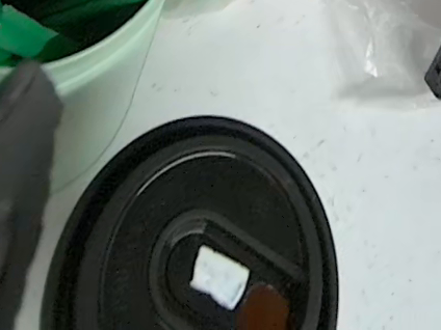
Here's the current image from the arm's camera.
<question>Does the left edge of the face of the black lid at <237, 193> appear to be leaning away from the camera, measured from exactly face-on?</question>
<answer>no</answer>
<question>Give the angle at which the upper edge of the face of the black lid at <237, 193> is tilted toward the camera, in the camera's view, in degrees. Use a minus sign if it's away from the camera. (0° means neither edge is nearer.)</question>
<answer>-12</answer>
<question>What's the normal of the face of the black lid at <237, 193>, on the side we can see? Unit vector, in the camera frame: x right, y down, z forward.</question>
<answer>[0.19, -0.23, -0.96]</answer>
